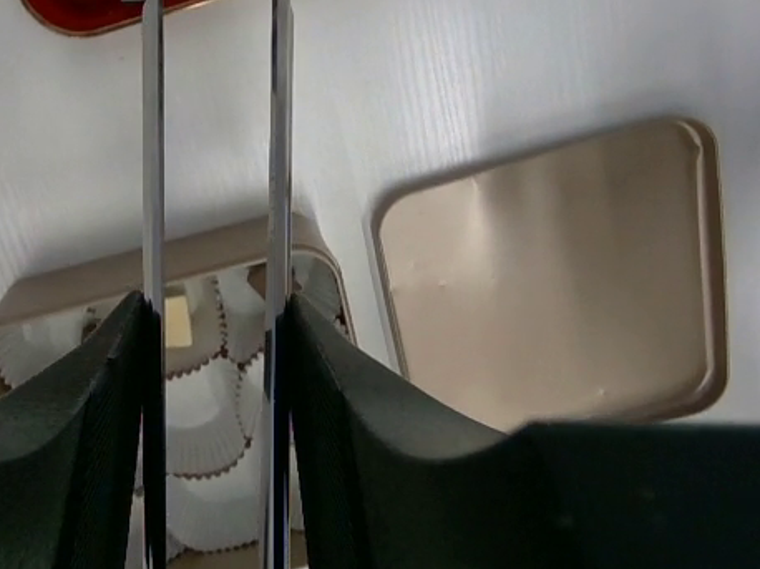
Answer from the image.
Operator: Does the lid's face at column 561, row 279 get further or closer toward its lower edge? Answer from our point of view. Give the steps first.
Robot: Normal (right, down, forward): [0.24, 0.38, -0.89]
Result: further
